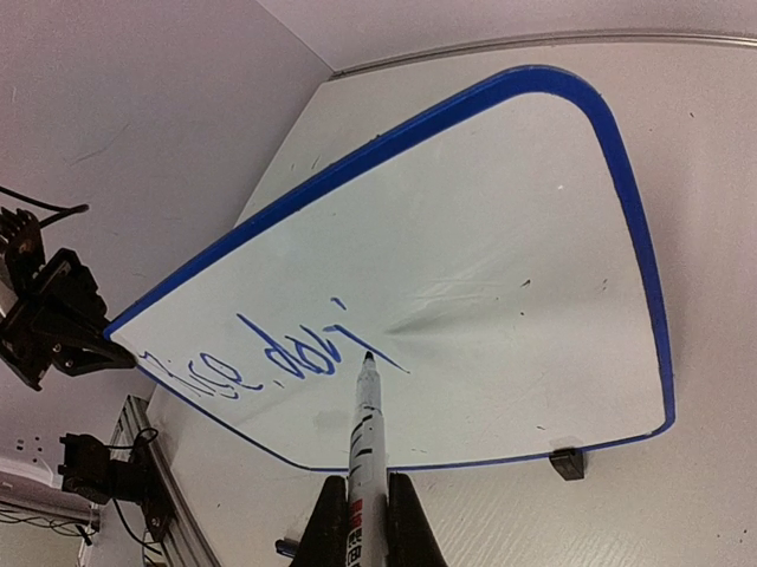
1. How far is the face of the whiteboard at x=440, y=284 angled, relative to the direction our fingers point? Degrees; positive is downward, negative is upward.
22
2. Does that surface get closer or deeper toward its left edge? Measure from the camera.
Deeper
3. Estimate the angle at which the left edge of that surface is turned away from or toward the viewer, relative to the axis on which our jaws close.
Away by 13 deg
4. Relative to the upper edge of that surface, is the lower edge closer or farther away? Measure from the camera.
Farther away
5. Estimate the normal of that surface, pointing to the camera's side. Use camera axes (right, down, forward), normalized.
(-0.20, 0.72, -0.66)
